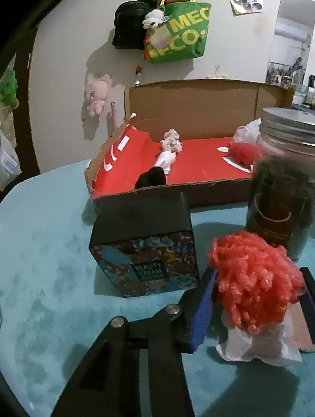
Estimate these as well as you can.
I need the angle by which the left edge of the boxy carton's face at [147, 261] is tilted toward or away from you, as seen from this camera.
1 degree toward.

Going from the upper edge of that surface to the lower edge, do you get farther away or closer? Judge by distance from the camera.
Farther away.

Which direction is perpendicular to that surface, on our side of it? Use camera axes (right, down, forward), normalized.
(0.00, 0.61, -0.79)

